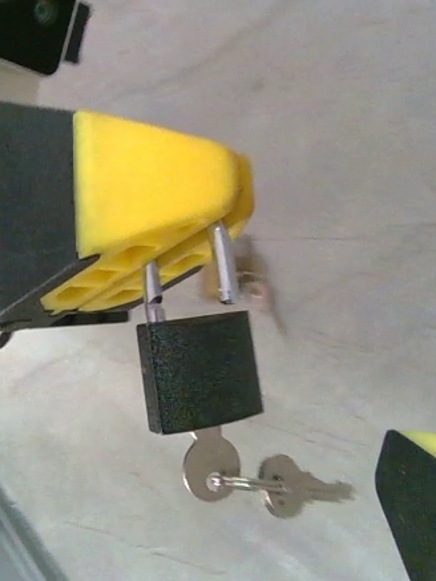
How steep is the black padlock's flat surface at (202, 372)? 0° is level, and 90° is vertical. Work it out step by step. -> Normal (right, down, forward): [0.35, -0.09, -0.93]
Up: [-0.62, -0.22, -0.75]
Result: 60°.
